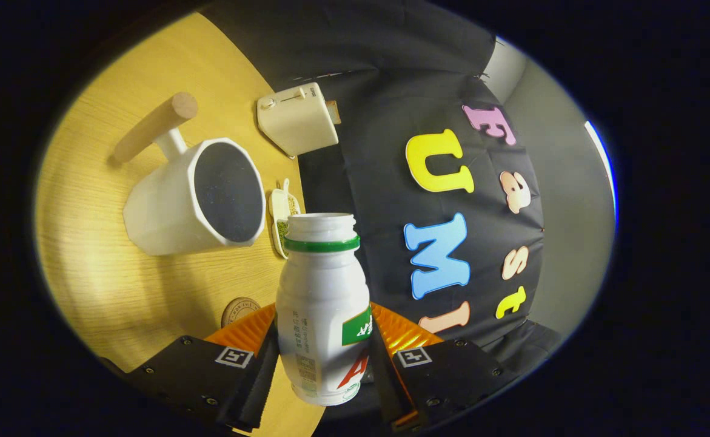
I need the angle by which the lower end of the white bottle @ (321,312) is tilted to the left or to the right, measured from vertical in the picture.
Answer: 1° left.
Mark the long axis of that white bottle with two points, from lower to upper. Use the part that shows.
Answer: (321,405) and (323,213)
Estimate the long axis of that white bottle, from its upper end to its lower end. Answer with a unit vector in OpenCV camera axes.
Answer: (-0.01, 1.00, -0.09)
